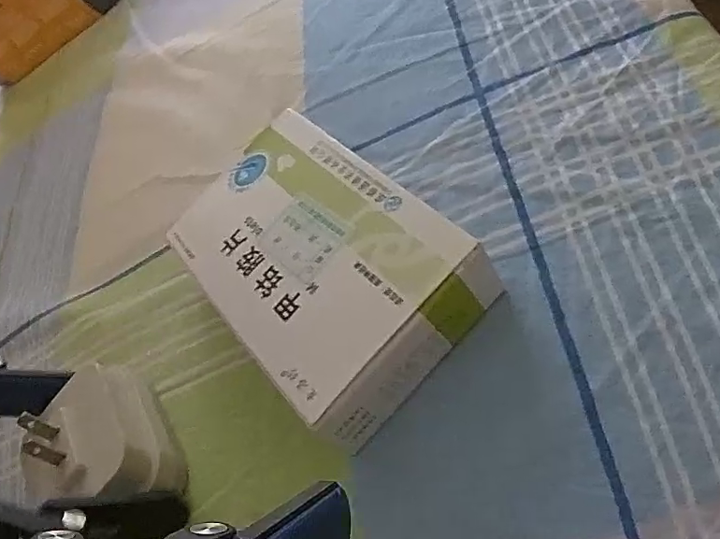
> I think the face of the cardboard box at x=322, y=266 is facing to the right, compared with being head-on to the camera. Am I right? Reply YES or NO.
NO
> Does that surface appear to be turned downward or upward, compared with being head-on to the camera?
Up.
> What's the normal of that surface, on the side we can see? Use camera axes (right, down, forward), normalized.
x=-0.47, y=-0.49, z=-0.73
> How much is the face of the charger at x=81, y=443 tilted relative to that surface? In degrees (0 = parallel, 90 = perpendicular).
7°.
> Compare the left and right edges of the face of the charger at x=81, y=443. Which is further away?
Left.
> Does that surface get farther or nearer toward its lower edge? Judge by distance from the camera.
Nearer.
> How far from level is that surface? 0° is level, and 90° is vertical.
8°.
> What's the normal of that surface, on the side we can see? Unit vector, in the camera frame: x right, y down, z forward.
x=-0.38, y=-0.59, z=-0.72
